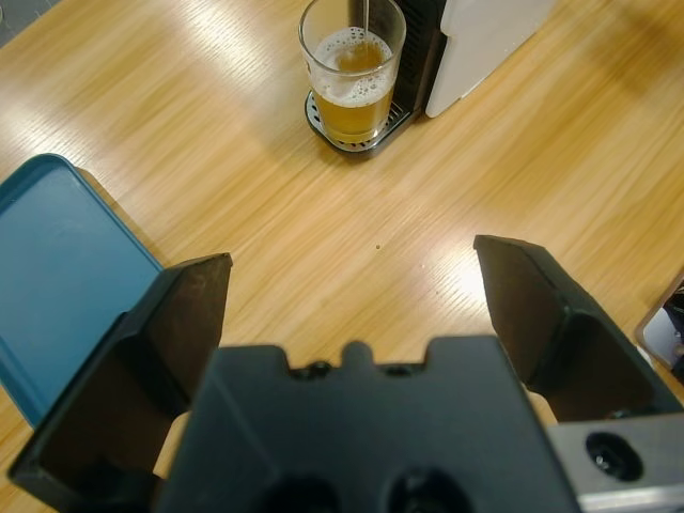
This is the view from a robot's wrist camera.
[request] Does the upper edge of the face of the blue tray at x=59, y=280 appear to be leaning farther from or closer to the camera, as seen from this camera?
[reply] Farther.
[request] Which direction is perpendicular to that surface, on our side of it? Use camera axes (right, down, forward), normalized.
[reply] x=-0.02, y=-0.22, z=-0.98
